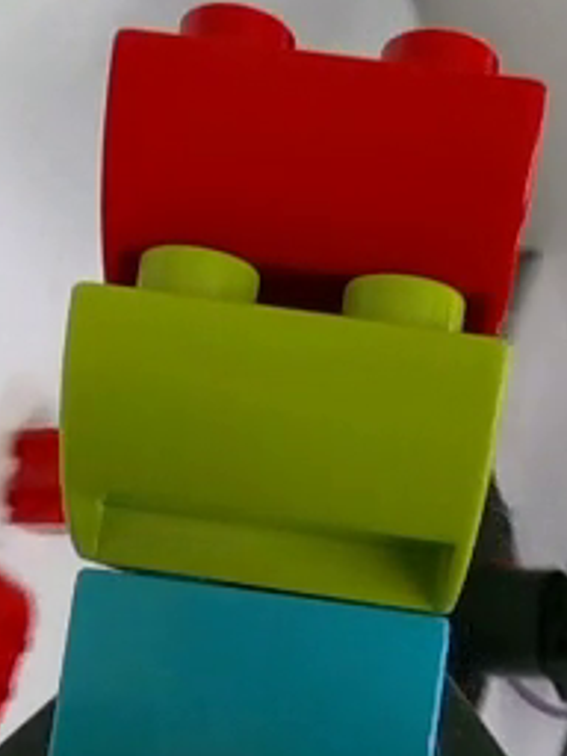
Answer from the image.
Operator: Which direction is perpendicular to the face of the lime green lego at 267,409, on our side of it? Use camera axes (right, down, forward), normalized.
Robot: (-0.17, 0.32, -0.93)
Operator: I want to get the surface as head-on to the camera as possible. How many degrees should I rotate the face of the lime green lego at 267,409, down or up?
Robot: Turn it up by 21°.
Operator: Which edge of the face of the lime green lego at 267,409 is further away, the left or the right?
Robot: Left.
